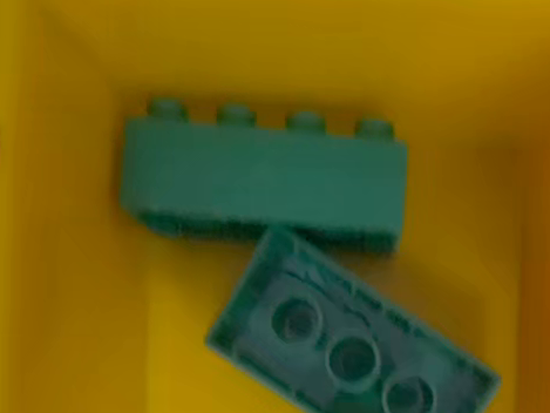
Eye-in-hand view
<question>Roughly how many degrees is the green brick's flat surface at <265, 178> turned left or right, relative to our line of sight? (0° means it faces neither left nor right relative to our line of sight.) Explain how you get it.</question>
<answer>Normal (right, down, forward): x=-0.12, y=-0.19, z=-0.97
Result: 8° left</answer>
